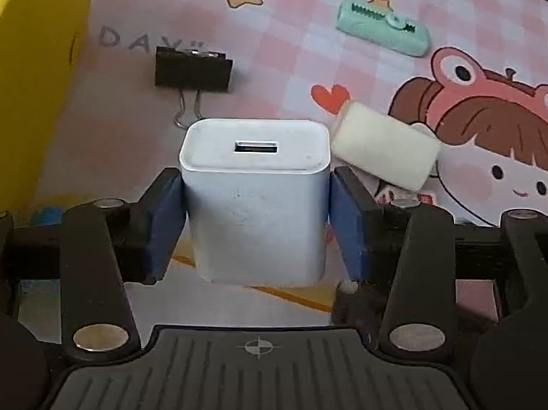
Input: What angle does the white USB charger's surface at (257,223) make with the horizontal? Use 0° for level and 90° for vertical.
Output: 69 degrees
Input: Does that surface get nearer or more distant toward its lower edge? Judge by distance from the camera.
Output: more distant
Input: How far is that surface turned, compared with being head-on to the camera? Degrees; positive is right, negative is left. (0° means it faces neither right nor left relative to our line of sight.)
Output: -4
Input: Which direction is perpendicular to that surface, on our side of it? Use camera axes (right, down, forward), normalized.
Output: x=-0.03, y=0.65, z=-0.76
